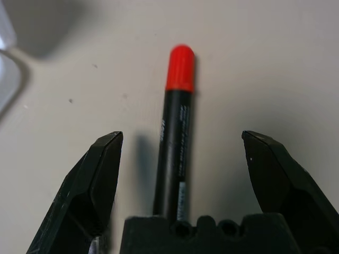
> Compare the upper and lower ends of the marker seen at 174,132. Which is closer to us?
lower
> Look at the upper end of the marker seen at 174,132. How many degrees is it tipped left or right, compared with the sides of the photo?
right by 6°
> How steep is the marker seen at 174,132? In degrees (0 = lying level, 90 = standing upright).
1°
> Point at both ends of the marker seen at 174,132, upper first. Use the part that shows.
183,45 and 165,221
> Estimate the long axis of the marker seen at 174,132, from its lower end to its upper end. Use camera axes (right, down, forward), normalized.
(0.11, -0.98, 0.16)
